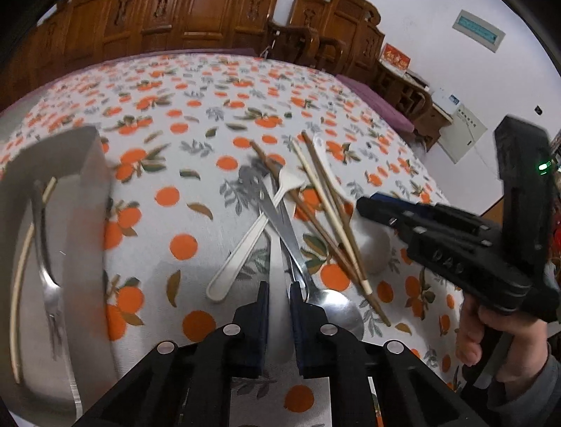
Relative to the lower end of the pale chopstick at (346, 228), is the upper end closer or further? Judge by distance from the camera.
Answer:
Further
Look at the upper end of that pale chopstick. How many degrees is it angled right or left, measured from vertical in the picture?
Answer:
21 deg left
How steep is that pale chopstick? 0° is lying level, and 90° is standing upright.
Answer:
0 deg
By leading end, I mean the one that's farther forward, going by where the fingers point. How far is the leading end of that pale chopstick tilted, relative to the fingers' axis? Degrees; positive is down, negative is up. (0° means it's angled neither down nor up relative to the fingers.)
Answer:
-46
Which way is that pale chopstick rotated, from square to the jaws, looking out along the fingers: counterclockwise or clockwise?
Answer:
Counterclockwise
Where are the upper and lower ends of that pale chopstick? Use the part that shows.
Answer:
(302, 131) and (380, 329)
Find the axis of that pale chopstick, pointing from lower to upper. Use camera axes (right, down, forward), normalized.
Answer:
[-0.21, -0.81, 0.54]
